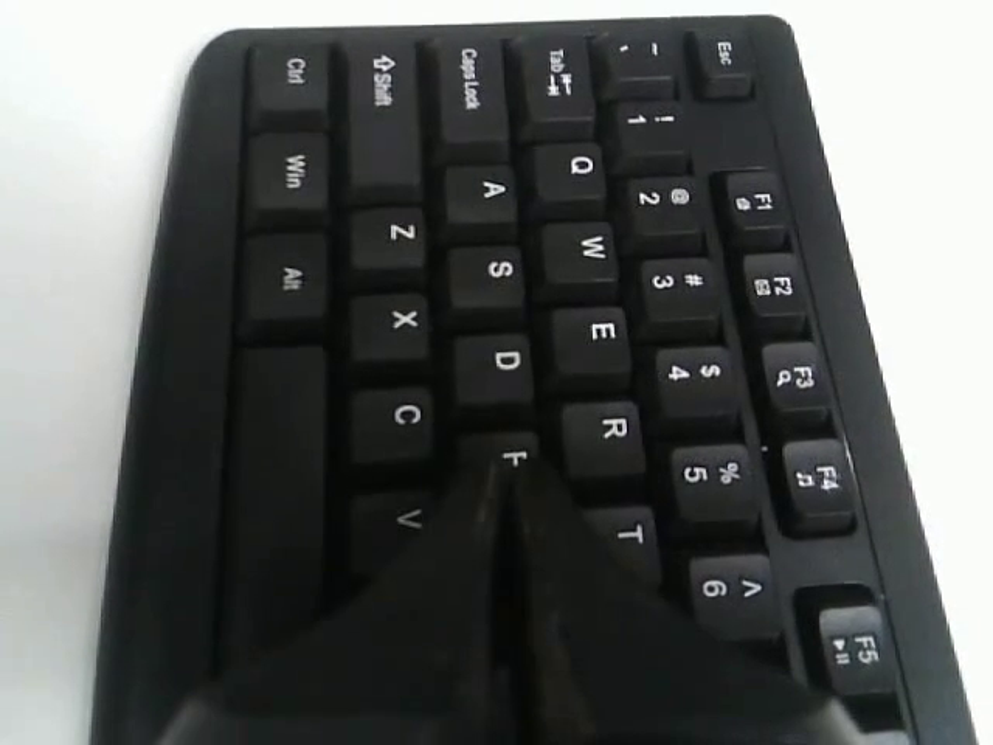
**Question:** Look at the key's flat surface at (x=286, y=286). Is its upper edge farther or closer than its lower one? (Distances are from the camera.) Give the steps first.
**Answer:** Normal (right, down, forward): [-0.02, -0.32, -0.95]
Result: Farther

